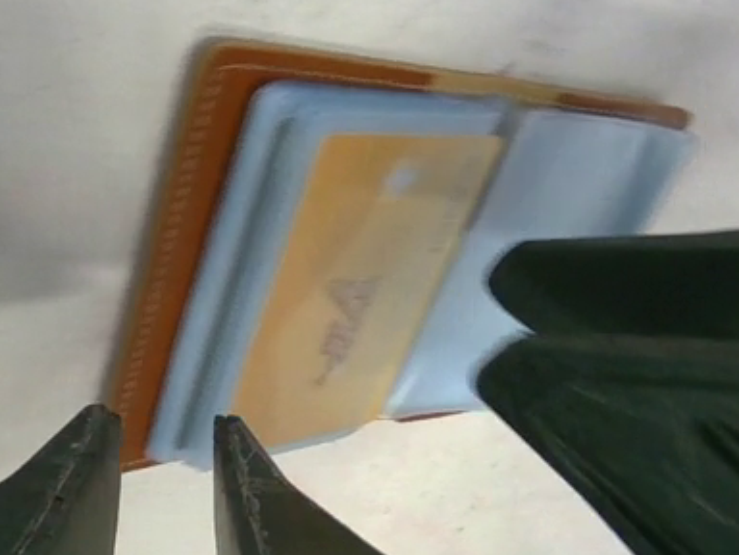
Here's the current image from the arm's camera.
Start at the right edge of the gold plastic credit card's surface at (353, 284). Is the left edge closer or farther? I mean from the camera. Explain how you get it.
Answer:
Normal (right, down, forward): (0.62, 0.51, -0.60)
Result: closer
